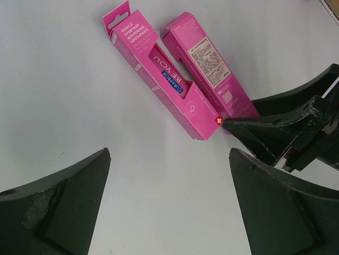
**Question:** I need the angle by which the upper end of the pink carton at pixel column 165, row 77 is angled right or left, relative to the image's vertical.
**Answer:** 39 deg left

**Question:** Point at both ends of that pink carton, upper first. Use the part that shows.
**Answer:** column 110, row 10 and column 212, row 135

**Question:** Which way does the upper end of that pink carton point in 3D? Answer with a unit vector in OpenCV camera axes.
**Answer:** [-0.64, -0.72, -0.26]

